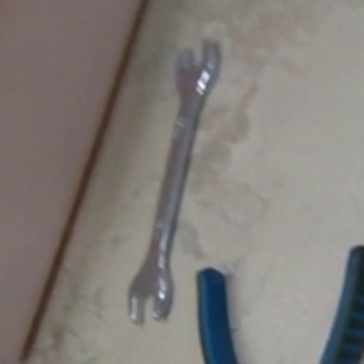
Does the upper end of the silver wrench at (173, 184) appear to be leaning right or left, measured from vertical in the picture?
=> Right
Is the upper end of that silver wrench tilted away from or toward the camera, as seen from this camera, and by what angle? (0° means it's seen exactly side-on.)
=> Away by 8°
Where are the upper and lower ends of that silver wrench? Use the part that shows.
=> (202, 38) and (145, 325)
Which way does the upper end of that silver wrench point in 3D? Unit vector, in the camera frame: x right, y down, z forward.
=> [0.21, -0.97, 0.14]
